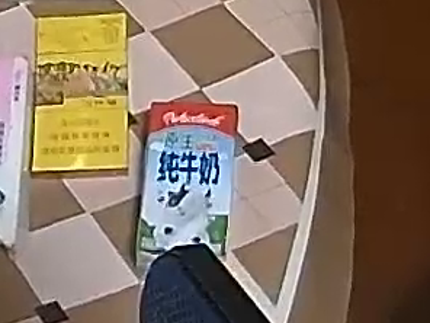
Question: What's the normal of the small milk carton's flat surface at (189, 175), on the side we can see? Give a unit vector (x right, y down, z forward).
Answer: [0.04, -0.41, -0.91]

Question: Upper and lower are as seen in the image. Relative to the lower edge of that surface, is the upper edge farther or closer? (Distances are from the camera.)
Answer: farther

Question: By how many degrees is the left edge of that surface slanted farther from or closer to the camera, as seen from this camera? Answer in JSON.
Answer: {"direction": "closer", "degrees": 1}

